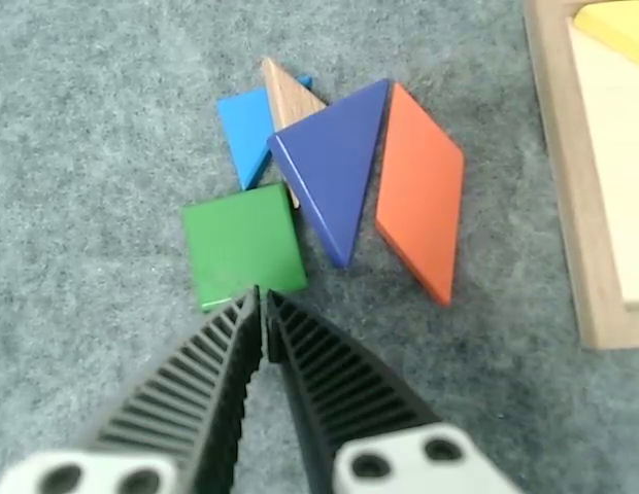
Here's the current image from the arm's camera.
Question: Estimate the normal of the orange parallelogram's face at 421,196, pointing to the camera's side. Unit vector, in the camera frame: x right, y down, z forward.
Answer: x=-0.05, y=-0.21, z=-0.98

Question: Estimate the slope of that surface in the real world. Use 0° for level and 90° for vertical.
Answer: 2 degrees

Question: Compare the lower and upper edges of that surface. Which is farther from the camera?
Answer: Upper

